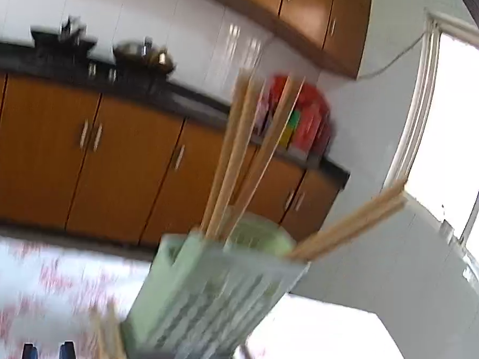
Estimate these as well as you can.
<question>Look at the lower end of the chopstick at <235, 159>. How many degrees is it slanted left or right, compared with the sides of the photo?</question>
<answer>16° left</answer>
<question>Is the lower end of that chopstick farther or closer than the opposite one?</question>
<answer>Farther</answer>
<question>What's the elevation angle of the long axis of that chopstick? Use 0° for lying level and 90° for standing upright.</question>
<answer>61°</answer>
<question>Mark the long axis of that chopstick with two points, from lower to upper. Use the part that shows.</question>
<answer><208, 240> and <255, 76></answer>
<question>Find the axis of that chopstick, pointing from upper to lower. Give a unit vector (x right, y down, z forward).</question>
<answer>x=-0.28, y=0.73, z=0.63</answer>
